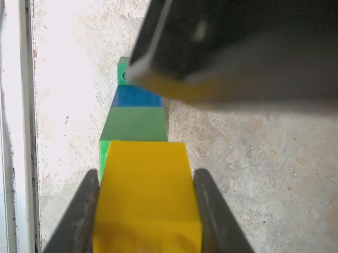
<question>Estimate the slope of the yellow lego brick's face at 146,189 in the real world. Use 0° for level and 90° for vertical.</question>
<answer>84 degrees</answer>
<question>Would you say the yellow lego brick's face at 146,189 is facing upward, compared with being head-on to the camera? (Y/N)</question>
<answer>Y</answer>
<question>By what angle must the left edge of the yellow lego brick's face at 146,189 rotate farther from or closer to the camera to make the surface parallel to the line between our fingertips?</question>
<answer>Turn it closer to the camera by 2 degrees</answer>
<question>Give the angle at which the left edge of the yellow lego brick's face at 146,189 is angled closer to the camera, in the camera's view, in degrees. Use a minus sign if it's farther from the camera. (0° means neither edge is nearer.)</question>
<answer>-3</answer>
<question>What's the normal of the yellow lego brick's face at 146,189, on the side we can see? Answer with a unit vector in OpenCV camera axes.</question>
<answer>[0.00, -0.84, -0.54]</answer>
